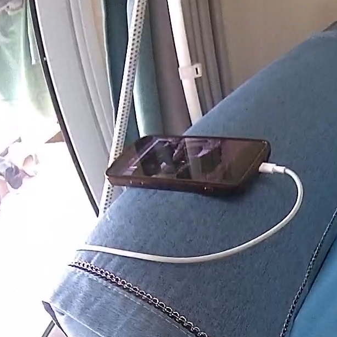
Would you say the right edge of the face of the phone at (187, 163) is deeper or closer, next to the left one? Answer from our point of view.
closer
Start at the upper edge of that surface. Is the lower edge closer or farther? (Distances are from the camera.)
closer
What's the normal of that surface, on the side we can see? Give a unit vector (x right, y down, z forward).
(-0.28, -0.82, -0.51)
